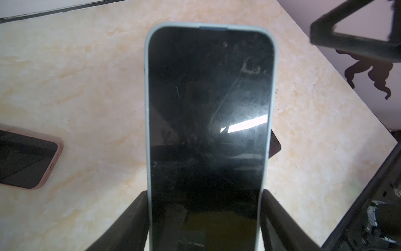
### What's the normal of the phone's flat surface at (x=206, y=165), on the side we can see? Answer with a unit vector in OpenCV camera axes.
[0.01, 0.16, -0.99]

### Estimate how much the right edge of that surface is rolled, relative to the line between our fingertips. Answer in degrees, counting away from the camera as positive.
1

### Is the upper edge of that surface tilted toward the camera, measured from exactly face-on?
yes

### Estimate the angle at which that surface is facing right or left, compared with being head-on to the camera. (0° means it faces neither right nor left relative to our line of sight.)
right by 3°

